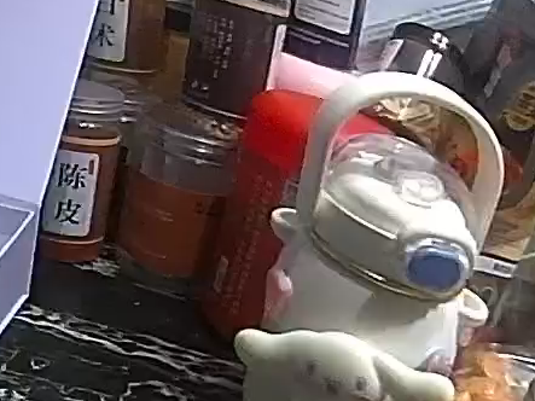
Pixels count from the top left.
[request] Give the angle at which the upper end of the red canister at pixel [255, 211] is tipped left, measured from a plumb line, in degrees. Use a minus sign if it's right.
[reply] 2
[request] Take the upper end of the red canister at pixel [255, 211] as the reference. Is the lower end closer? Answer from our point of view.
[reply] no
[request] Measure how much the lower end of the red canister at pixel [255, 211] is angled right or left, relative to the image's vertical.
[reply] 13° left
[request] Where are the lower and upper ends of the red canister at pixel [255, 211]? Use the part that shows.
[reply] [222, 337] and [281, 84]
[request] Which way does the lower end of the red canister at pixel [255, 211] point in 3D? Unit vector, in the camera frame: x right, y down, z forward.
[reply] (-0.26, 0.94, 0.22)
